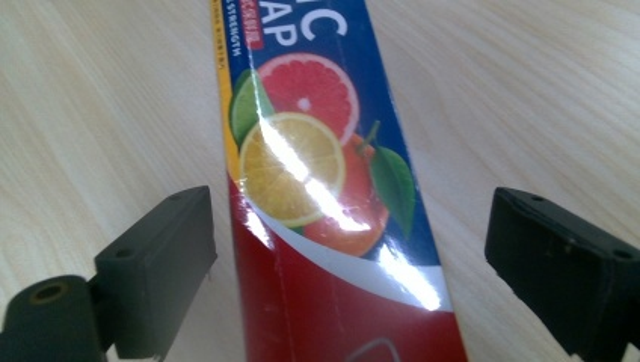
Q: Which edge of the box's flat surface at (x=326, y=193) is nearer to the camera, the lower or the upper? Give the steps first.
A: Normal (right, down, forward): (-0.04, -0.27, -0.96)
Result: Lower.
